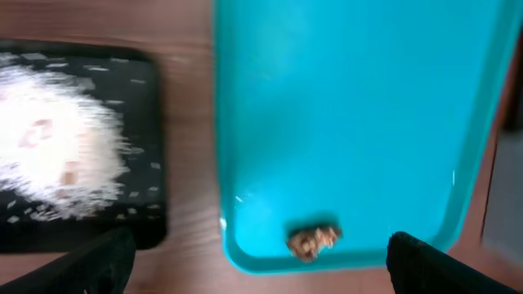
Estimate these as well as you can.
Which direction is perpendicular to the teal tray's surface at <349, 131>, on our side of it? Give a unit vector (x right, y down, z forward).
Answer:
x=0.13, y=0.29, z=-0.95
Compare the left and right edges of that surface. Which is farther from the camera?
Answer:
Right
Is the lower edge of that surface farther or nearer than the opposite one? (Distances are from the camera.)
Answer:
Farther
